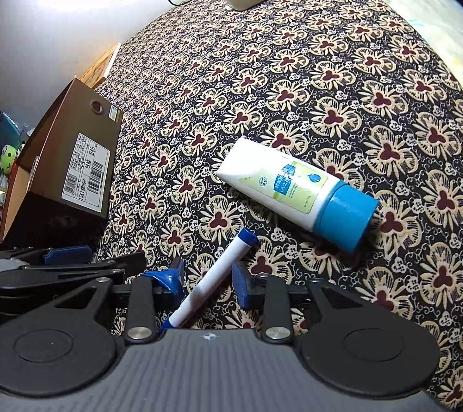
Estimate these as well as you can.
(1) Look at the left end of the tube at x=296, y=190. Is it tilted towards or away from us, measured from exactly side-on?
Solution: away
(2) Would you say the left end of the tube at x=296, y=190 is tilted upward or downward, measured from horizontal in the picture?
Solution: up
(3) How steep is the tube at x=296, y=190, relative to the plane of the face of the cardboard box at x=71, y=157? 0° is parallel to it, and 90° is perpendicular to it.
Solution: 45°
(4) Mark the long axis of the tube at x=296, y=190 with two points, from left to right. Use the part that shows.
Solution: x=224, y=153 and x=365, y=230
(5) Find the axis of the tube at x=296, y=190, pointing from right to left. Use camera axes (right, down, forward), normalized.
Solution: x=-0.68, y=-0.46, z=0.57
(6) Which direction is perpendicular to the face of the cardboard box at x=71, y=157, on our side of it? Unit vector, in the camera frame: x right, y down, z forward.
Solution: x=0.88, y=-0.26, z=-0.40
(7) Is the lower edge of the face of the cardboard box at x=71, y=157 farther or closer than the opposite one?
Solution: closer
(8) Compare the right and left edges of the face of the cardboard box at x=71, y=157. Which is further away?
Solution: right
